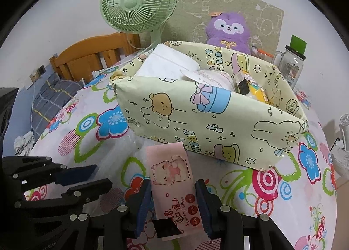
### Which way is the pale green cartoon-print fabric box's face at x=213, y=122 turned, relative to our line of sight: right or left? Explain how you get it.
Normal (right, down, forward): [-0.30, 0.74, -0.61]
Result: left

